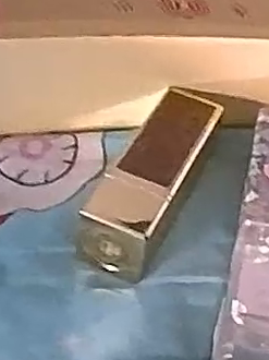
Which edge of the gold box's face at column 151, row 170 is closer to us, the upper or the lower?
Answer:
lower
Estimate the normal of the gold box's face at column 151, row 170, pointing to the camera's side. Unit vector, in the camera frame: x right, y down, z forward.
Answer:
[0.12, -0.70, -0.70]
